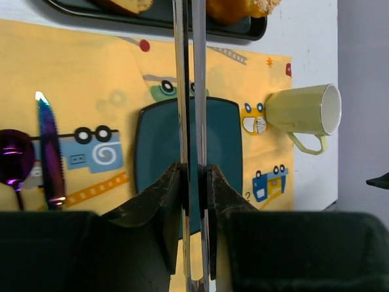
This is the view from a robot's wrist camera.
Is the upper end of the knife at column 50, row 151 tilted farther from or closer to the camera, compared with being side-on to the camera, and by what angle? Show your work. Ends: upper column 44, row 91; lower column 57, row 209
Axis, lower to upper (right, down, forward): x=-0.04, y=-0.99, z=-0.14
Result: 7 deg closer.
